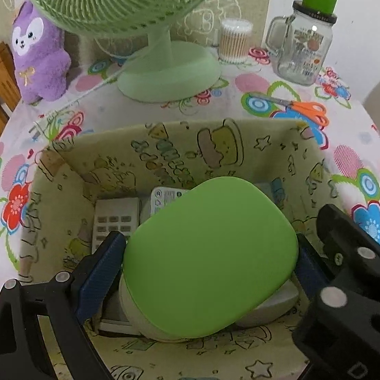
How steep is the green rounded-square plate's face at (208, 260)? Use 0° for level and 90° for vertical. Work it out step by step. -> Normal (right, down, forward): (-0.18, -0.39, -0.90)
Up: (-0.05, -0.42, -0.90)
Result: 8 degrees
